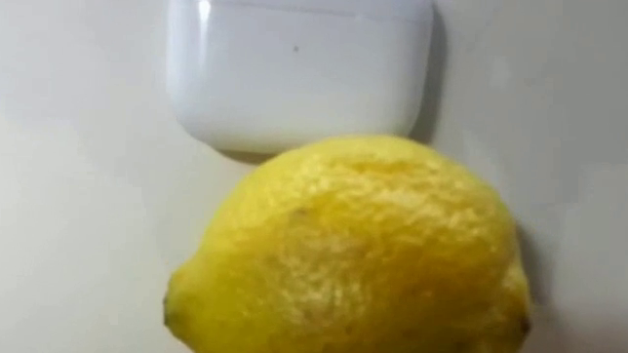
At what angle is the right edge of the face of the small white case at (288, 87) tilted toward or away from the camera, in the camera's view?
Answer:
0°
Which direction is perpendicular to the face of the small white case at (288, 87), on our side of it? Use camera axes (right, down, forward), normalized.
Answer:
[0.04, -0.01, -1.00]
